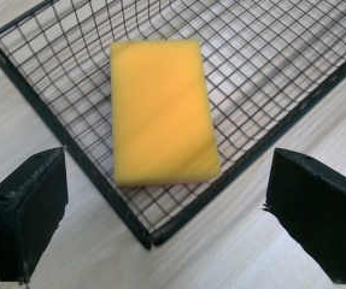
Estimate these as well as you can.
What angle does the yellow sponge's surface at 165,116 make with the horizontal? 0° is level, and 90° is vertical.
3 deg

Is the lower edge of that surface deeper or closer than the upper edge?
closer

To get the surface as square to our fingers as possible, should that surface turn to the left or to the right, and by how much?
turn it to the left by 2 deg

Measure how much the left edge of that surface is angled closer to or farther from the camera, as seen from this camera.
closer to the camera by 6 deg

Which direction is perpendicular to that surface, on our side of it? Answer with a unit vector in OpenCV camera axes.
x=0.13, y=-0.32, z=-0.94

